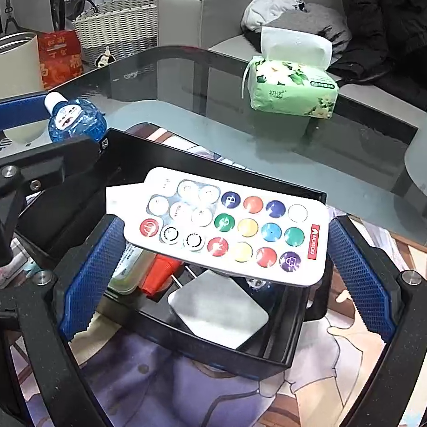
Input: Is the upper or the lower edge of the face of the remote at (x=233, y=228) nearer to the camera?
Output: the lower edge
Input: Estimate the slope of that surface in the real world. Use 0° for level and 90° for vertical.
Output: 18°
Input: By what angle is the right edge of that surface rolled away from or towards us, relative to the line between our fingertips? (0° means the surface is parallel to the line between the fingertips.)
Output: 1° towards us
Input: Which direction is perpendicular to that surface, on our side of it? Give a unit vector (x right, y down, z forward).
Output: [-0.05, -0.38, -0.93]
